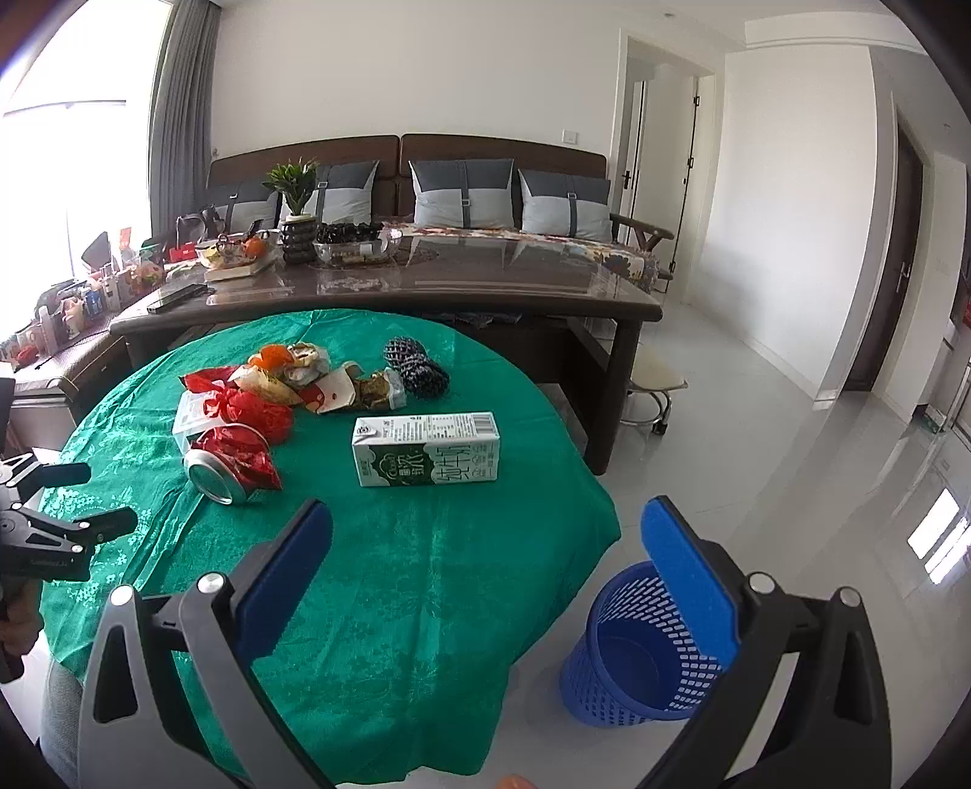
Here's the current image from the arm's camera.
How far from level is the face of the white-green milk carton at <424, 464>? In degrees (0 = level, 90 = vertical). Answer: 86°
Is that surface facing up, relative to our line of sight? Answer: No
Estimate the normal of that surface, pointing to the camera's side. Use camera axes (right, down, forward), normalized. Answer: (0.17, 0.47, -0.86)
